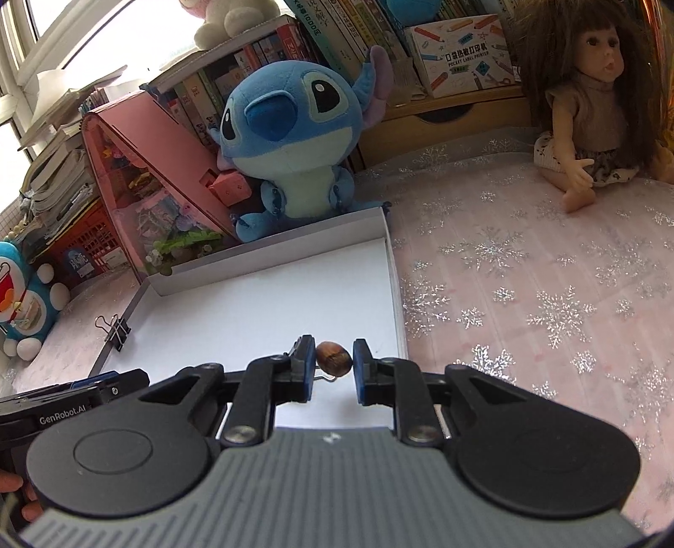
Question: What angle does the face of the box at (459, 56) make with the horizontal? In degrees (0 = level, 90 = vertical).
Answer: 86°

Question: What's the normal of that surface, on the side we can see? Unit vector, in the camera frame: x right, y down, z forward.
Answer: (-0.05, 0.63, -0.78)

